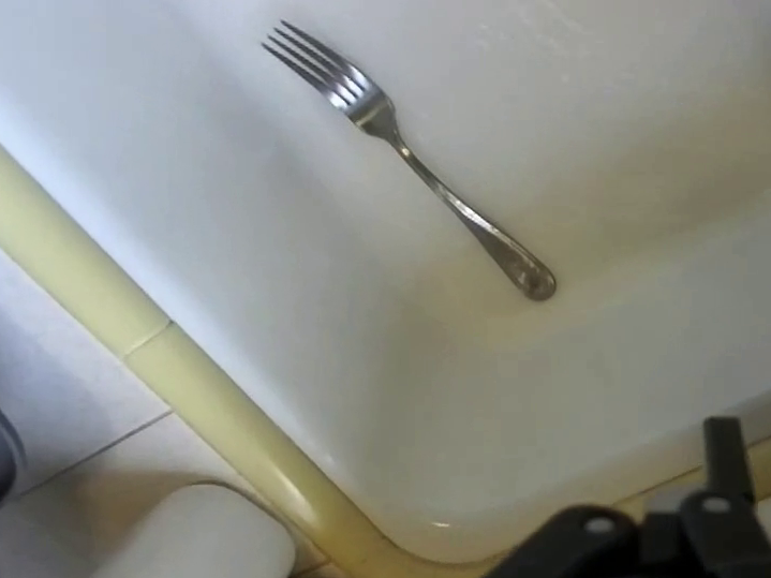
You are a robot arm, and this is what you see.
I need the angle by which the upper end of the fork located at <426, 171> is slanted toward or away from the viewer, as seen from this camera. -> toward by 3 degrees
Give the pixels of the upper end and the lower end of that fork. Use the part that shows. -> <280, 22> and <550, 298>
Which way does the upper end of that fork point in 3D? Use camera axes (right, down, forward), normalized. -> x=-0.72, y=-0.69, z=-0.11
